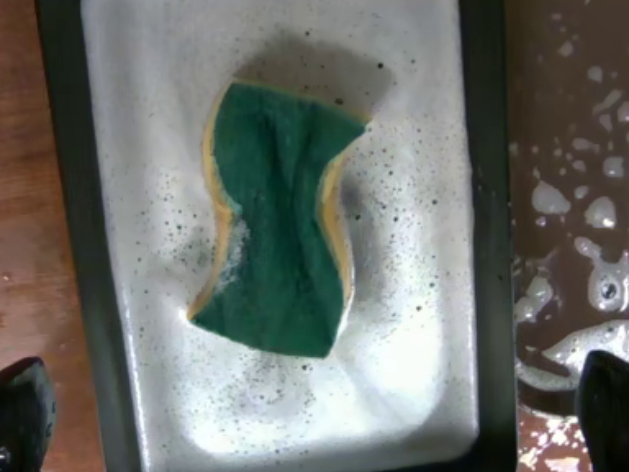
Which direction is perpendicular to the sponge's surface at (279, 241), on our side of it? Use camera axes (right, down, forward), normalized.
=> (-0.01, 0.16, -0.99)
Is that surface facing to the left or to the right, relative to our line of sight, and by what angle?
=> To the left by 4°.
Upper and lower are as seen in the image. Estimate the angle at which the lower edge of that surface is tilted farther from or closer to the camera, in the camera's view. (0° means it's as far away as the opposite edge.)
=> Farther from the camera by 10°.
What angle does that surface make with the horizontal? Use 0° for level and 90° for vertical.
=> 5°.
